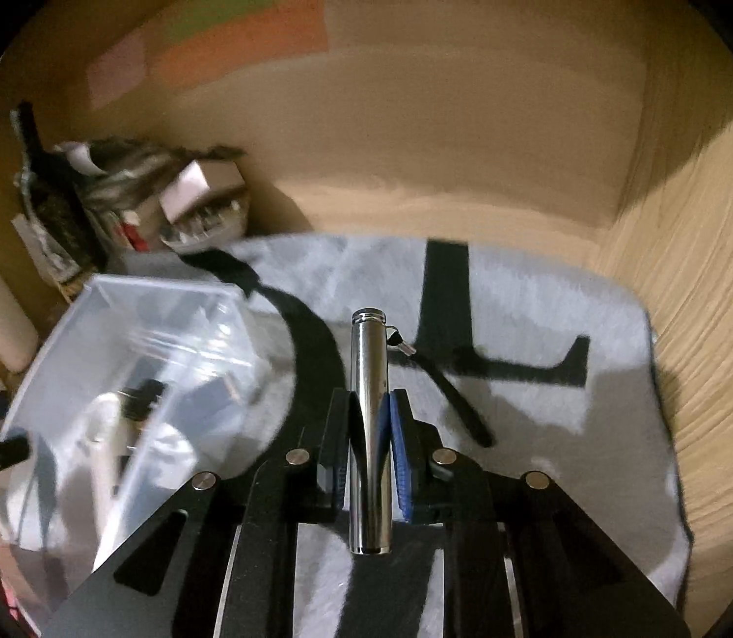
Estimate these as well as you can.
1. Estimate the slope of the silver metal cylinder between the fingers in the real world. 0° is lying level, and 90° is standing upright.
10 deg
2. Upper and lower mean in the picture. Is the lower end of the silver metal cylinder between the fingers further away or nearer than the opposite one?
nearer
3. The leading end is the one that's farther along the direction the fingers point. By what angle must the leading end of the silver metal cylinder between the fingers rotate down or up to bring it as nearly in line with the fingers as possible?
turn it down by 45 deg
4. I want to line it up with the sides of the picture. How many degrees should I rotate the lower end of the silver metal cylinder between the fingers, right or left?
turn it left by 1 deg
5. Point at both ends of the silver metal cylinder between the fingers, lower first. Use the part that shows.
(372,554) and (369,308)
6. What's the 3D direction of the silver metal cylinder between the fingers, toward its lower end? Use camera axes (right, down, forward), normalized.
(0.01, 0.85, -0.52)
